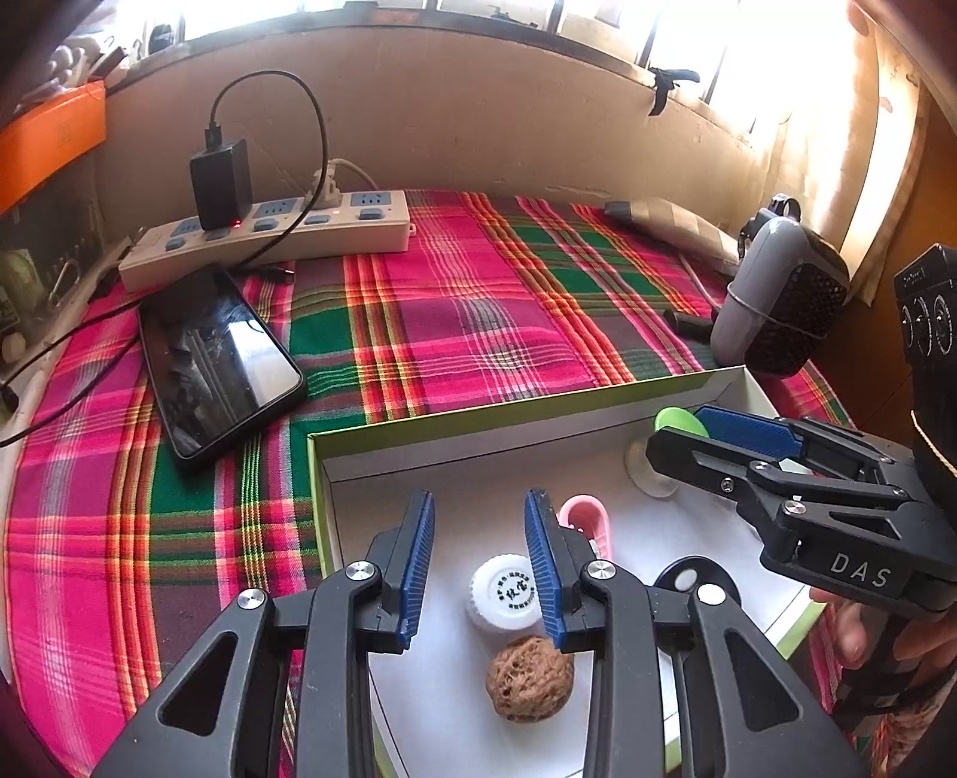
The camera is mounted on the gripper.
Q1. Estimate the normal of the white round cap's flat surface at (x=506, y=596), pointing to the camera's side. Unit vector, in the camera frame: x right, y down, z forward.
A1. (0.20, -0.63, -0.75)

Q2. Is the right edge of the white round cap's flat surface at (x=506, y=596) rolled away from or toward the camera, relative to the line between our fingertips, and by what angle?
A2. 10° away from the camera.

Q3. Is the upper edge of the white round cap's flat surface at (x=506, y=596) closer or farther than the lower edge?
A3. Farther.

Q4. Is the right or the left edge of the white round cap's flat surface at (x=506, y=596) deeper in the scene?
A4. The right edge.

